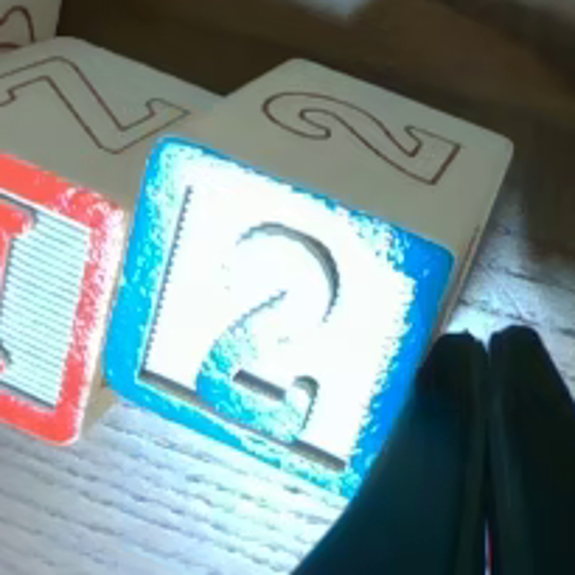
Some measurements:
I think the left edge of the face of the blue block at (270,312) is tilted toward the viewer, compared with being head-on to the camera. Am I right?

no

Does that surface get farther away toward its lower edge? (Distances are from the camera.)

yes

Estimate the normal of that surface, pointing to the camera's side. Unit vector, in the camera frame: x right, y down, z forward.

(-0.35, 0.43, -0.83)

